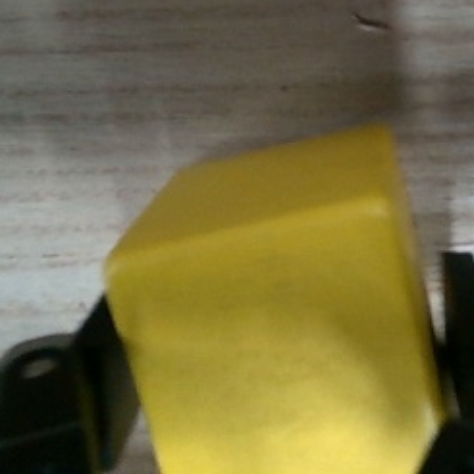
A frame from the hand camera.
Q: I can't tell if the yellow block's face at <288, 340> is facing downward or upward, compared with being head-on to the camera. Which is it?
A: downward
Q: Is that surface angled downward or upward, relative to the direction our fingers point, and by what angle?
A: upward by 3 deg
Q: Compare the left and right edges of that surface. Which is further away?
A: the left edge
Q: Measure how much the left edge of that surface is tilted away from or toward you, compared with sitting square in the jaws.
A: away from me by 4 deg
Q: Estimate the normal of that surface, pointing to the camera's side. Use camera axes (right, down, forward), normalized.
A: (-0.20, 0.35, -0.92)
